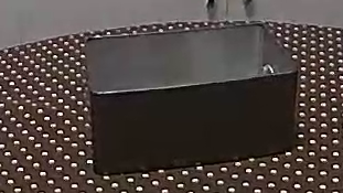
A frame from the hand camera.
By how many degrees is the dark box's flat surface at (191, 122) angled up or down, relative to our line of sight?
Down by 31°.
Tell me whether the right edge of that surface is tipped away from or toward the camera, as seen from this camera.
Away.
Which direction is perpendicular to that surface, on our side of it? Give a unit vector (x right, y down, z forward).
(0.18, 0.47, -0.87)
